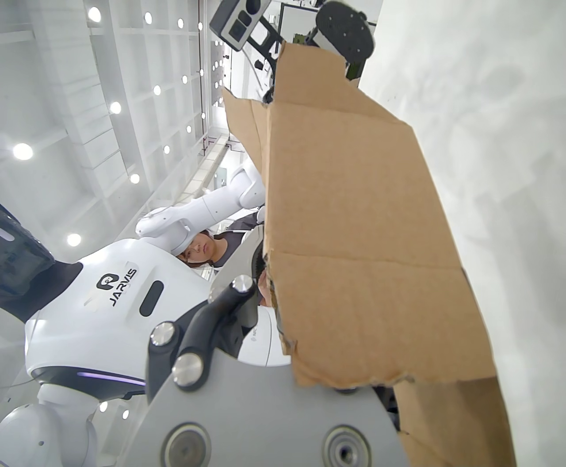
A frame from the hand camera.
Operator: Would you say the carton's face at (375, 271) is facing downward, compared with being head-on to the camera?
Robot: no
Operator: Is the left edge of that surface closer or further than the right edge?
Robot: closer
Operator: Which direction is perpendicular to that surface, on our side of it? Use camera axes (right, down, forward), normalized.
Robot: [0.12, -0.42, -0.90]
